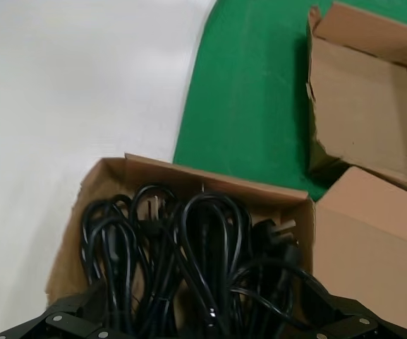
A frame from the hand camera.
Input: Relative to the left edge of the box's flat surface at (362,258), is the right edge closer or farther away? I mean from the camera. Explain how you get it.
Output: Normal (right, down, forward): x=0.46, y=-0.26, z=-0.85
Result: farther away
